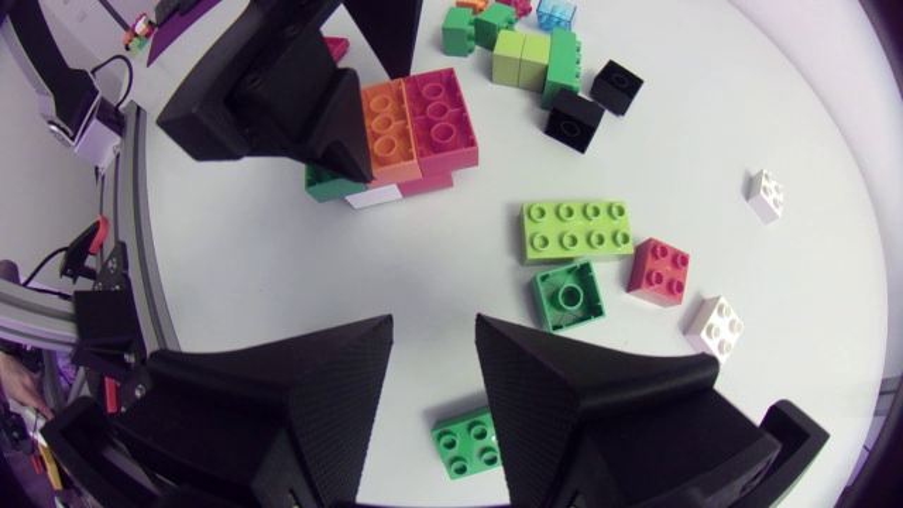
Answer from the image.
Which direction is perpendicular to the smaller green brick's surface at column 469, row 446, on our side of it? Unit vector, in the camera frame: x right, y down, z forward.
[-0.08, -0.26, -0.96]
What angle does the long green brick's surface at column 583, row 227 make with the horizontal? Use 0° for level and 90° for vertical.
1 degree
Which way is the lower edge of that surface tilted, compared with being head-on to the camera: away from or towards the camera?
towards the camera
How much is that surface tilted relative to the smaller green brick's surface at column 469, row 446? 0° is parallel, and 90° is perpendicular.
1 degree
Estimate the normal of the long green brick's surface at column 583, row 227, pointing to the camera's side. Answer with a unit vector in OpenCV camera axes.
[-0.09, -0.26, -0.96]
